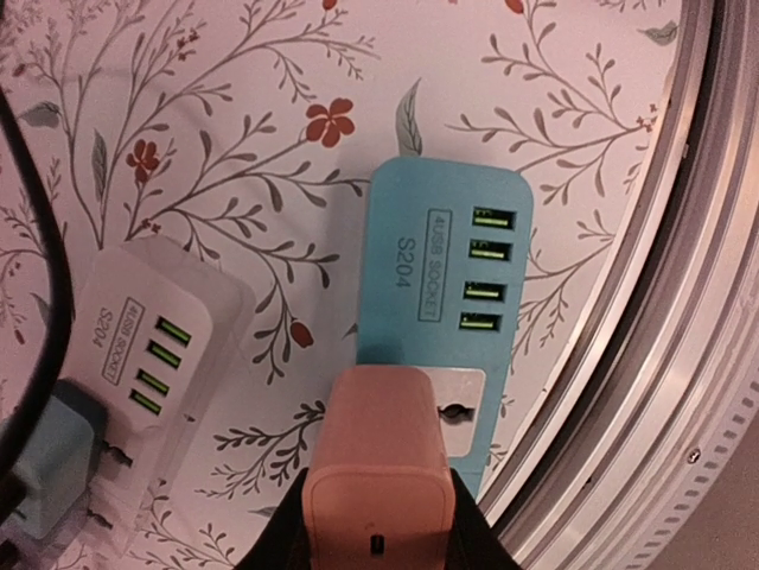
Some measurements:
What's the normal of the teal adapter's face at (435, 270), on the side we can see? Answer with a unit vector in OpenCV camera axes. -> [0.05, 0.21, -0.98]
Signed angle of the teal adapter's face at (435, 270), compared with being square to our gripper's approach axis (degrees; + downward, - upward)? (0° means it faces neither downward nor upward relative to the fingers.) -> -13
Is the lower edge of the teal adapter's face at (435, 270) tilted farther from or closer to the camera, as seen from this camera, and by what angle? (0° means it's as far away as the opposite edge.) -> 10 degrees farther
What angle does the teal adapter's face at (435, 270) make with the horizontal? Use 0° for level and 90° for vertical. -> 1 degree
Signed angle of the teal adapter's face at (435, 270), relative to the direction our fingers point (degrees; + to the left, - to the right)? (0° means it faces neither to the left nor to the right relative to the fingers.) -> -3
